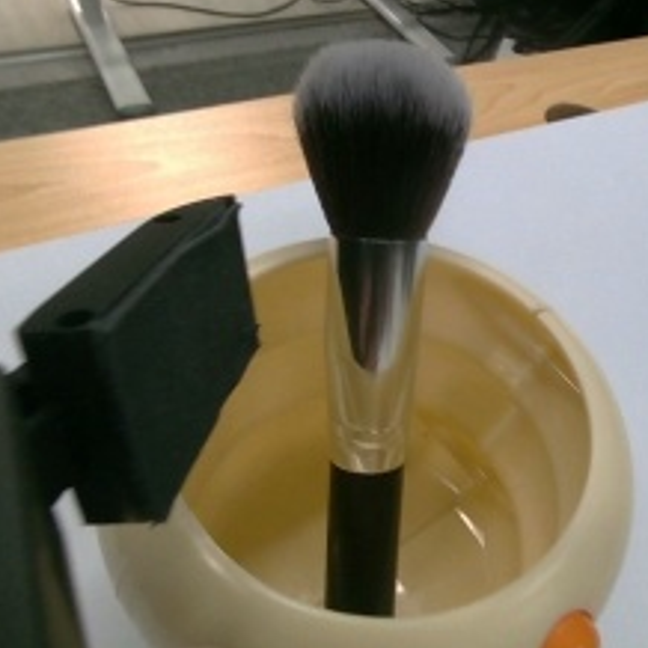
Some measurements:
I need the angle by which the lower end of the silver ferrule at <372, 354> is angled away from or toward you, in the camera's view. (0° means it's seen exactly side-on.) away by 20 deg
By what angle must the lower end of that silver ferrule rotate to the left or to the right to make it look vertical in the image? turn it right by 2 deg
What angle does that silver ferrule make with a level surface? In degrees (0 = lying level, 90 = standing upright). 56 deg
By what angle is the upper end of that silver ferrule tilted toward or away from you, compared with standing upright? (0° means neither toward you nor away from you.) away by 34 deg
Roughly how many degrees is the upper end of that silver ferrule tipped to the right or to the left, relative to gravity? left by 8 deg
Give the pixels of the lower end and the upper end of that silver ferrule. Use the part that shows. <368, 471> and <377, 240>
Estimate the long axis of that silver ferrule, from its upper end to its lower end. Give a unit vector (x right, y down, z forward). x=-0.01, y=0.96, z=0.29
